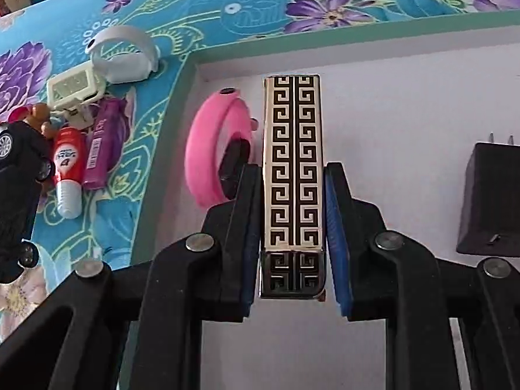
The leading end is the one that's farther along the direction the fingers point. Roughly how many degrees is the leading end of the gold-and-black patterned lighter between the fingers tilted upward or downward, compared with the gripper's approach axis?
up by 41 degrees
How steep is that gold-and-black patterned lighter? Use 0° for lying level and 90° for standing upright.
8 degrees
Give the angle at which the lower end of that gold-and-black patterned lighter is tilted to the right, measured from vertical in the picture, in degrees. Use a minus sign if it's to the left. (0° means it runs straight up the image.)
1
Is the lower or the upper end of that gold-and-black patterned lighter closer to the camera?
lower
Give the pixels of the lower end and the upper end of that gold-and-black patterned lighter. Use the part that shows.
(x=295, y=298) and (x=291, y=75)
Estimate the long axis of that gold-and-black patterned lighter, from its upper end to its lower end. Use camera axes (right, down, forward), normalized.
[-0.02, 0.96, -0.28]
